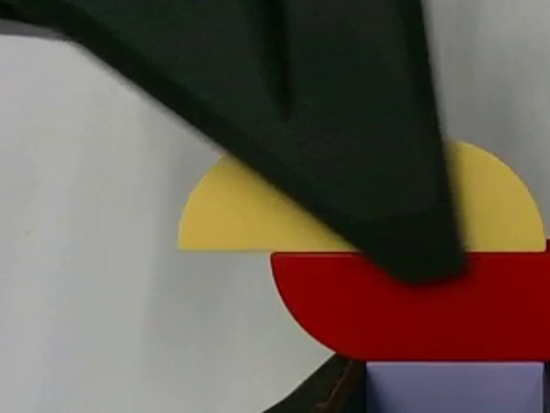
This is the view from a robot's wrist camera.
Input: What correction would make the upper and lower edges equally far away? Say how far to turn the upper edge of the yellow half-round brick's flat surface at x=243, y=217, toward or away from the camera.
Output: turn it 6 degrees away from the camera
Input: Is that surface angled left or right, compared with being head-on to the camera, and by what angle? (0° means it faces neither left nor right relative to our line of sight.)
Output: 19 degrees left
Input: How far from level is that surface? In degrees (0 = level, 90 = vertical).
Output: 18 degrees
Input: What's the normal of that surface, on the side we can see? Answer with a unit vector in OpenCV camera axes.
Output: [-0.29, 0.08, -0.95]
